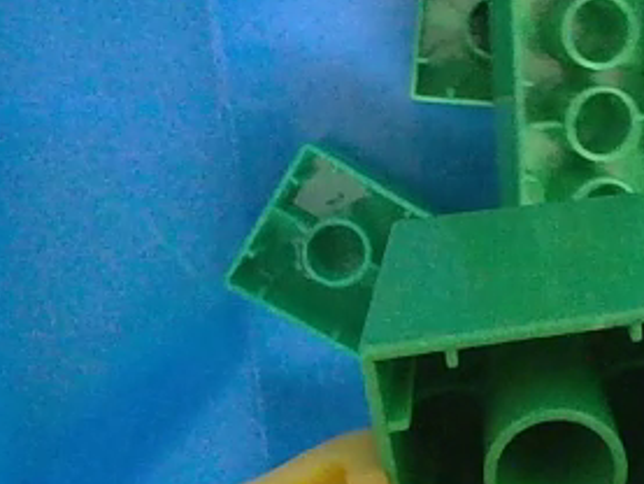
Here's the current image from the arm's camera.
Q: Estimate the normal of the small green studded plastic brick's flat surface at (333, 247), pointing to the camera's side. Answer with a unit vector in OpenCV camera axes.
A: (-0.06, 0.05, -1.00)
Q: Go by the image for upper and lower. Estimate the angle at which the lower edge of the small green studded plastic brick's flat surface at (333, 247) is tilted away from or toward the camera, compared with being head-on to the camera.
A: away by 3 degrees
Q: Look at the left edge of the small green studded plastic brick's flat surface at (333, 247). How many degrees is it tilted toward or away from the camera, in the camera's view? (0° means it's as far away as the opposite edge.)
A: away by 3 degrees
